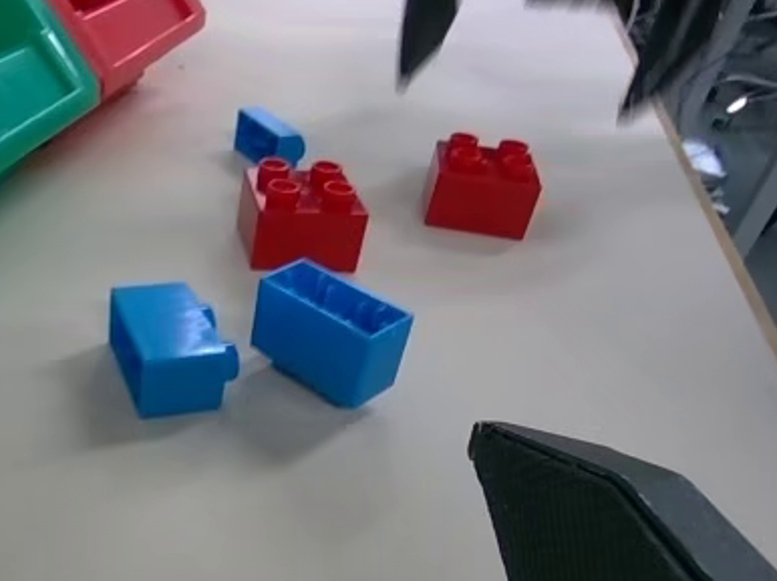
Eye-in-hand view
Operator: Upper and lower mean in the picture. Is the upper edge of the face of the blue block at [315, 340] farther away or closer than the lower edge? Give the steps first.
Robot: Normal (right, down, forward): [-0.52, 0.32, -0.79]
Result: closer
